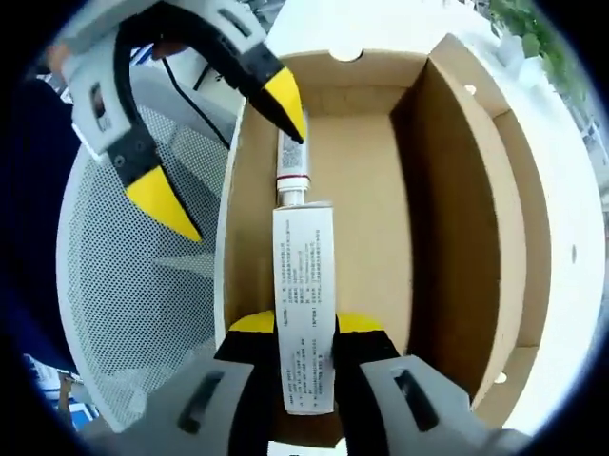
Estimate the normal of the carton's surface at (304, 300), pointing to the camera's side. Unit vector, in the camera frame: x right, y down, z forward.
x=-0.11, y=-0.12, z=-0.99
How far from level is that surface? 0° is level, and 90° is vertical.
6°.
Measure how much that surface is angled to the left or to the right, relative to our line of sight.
To the left by 7°.
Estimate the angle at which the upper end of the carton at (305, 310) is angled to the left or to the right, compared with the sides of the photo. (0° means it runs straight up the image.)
To the left by 2°.
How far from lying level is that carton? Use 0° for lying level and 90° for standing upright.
3°.
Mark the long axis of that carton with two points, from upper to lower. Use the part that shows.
(303, 203) and (308, 415)
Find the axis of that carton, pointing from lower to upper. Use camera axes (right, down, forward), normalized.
x=-0.03, y=-0.99, z=0.13
